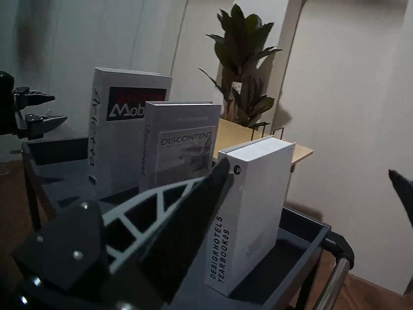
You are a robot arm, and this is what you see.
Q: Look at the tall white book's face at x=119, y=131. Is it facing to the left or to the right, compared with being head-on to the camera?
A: right
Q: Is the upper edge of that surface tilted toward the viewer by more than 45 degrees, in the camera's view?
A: no
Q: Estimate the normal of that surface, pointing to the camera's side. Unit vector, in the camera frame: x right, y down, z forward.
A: x=0.74, y=0.35, z=-0.57
